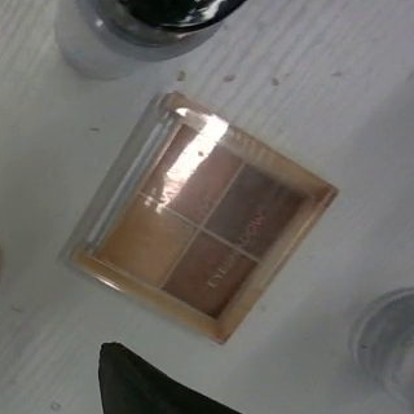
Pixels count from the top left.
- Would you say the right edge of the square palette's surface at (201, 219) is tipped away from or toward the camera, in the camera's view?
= Away
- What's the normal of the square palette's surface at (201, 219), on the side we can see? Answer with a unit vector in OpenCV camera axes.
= (0.27, 0.16, -0.95)
